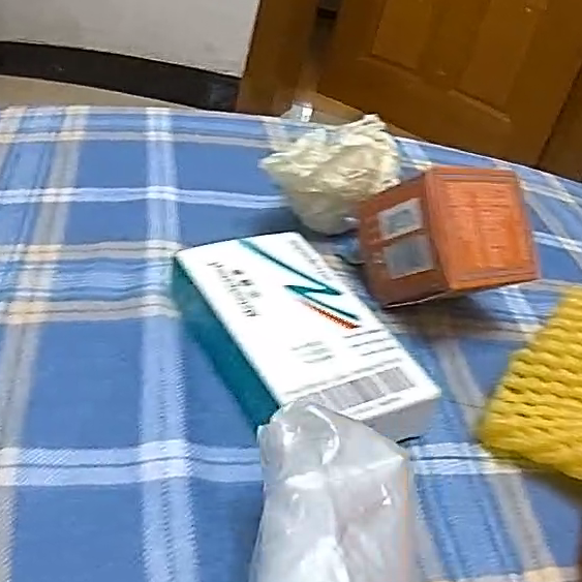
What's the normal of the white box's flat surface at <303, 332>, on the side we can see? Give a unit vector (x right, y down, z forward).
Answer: (0.18, -0.79, -0.59)
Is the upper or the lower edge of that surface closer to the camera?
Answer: Lower
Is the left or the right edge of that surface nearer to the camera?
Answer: Left
